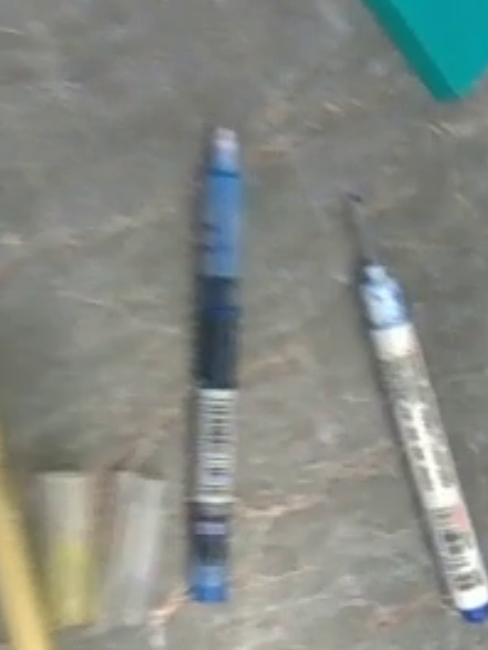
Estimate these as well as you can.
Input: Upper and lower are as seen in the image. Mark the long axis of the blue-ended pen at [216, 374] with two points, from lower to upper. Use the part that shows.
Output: [209, 602] and [223, 129]
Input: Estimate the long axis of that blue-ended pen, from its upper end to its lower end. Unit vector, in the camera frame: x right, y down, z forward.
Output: x=-0.04, y=1.00, z=0.03
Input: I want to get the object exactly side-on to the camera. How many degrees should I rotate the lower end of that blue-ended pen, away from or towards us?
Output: turn it towards us by 5°
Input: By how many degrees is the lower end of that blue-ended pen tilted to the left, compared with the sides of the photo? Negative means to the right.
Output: 2
